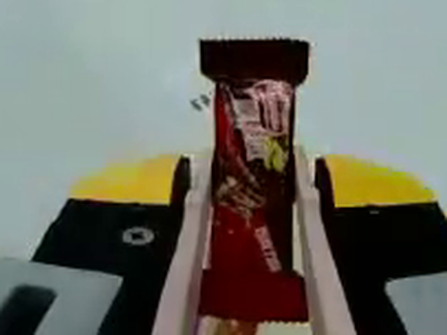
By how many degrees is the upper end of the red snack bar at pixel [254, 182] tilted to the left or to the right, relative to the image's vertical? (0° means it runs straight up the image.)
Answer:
2° right
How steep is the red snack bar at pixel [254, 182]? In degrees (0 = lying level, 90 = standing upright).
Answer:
22°
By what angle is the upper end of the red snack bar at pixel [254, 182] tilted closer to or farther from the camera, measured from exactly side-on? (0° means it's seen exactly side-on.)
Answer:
6° farther
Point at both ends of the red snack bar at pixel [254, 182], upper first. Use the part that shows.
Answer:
[258, 41] and [250, 321]
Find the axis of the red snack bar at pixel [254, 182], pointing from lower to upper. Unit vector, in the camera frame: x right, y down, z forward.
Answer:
x=0.05, y=-0.99, z=0.12
